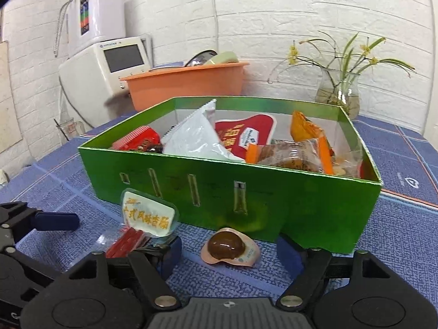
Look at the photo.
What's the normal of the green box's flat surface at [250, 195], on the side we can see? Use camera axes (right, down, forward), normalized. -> (-0.36, 0.49, -0.79)
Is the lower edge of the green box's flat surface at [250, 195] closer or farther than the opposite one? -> Farther.
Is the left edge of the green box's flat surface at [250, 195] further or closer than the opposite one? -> Further.
